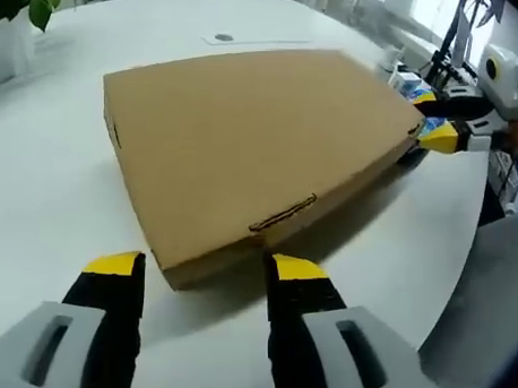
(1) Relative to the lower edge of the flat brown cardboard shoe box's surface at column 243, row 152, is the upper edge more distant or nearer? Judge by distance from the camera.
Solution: More distant
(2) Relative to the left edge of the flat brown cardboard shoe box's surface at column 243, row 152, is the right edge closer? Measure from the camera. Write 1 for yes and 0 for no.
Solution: 0
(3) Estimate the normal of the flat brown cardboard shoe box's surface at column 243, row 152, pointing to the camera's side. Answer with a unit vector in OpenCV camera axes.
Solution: [0.24, -0.52, -0.82]
